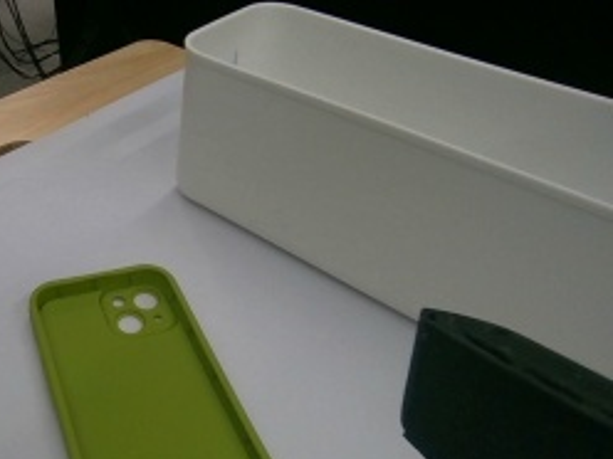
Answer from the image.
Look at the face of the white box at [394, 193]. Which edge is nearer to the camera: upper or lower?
the upper edge
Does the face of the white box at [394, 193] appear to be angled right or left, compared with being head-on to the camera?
left
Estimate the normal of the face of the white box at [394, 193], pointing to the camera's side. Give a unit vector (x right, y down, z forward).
(-0.45, 0.48, -0.75)
